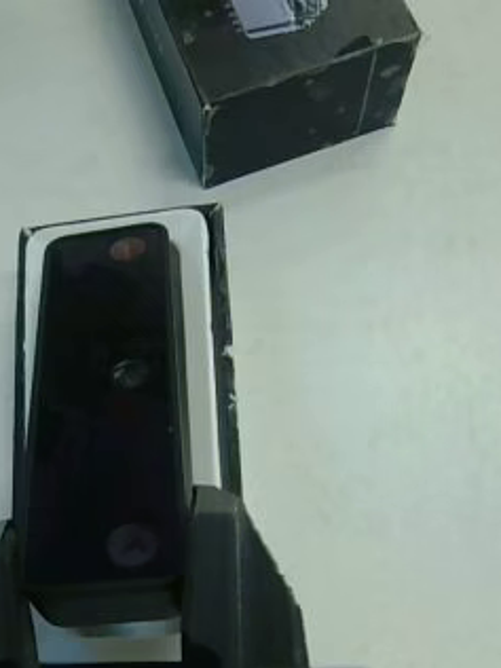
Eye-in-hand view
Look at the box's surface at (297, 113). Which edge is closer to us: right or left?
Left.
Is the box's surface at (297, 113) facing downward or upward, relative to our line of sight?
Down.
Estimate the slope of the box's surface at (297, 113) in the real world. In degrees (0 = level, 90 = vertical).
87°.
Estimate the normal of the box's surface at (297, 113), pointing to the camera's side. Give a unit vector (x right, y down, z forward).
x=0.34, y=0.79, z=-0.51
